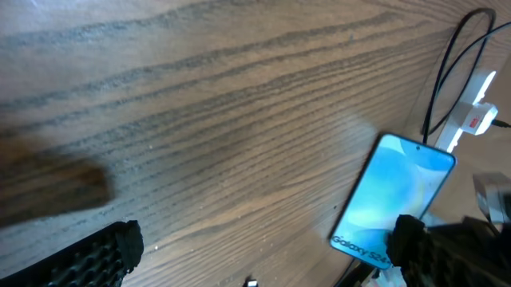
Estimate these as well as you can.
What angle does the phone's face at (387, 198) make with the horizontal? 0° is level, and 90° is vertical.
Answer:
59 degrees.
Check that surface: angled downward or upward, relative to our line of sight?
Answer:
Down.
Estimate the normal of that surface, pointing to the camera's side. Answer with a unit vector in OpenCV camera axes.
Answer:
(-0.29, 0.30, -0.91)
